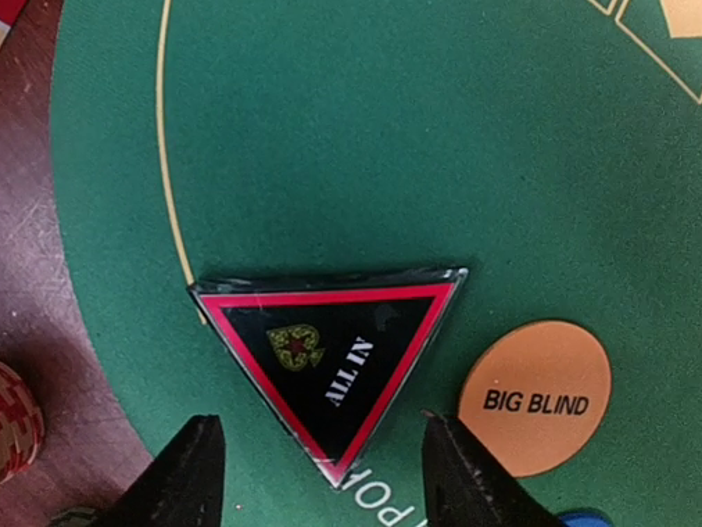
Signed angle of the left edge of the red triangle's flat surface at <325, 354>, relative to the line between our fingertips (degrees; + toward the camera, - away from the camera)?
0

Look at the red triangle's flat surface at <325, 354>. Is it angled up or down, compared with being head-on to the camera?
down

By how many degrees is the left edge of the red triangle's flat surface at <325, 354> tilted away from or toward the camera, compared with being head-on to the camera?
0°

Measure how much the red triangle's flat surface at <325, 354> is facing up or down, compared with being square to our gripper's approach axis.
24° up

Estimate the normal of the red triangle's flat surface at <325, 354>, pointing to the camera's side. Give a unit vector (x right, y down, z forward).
x=0.06, y=0.14, z=-0.99

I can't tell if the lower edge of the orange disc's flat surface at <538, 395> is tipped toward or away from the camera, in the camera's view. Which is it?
away from the camera

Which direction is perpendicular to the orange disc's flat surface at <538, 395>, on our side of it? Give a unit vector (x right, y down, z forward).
x=0.06, y=0.10, z=-0.99

